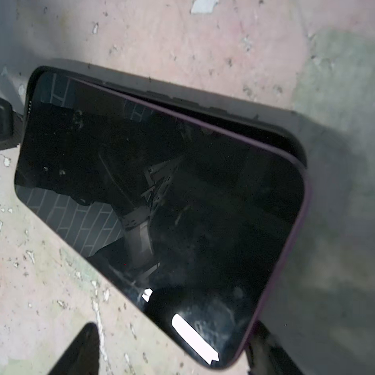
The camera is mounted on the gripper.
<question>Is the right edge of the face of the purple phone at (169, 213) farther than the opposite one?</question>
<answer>No</answer>
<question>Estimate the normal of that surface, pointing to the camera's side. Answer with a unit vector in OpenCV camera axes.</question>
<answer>(-0.46, 0.04, -0.89)</answer>
